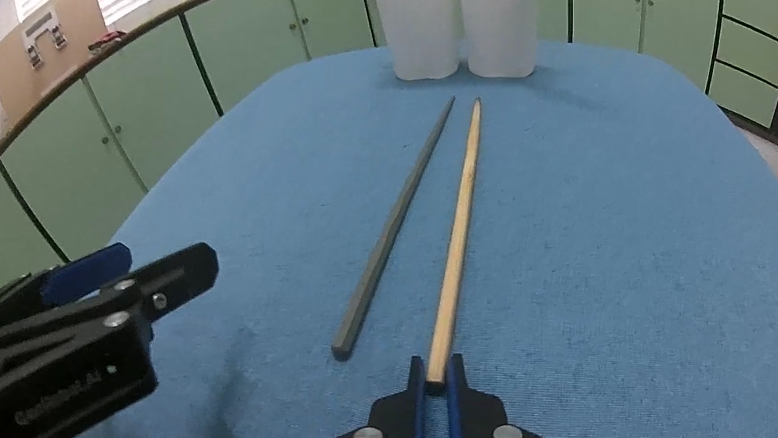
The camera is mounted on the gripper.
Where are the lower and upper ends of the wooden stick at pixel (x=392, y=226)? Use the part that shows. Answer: (x=337, y=359) and (x=453, y=96)
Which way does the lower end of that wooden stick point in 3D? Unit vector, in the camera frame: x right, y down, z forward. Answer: (-0.30, 0.66, -0.69)
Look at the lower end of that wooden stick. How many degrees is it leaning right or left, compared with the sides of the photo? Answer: 24° left.
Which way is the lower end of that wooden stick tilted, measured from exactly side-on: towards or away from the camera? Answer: Towards.
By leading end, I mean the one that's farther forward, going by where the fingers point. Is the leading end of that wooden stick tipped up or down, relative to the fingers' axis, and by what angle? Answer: 36° up.
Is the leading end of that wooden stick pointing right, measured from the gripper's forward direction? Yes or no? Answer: Yes.
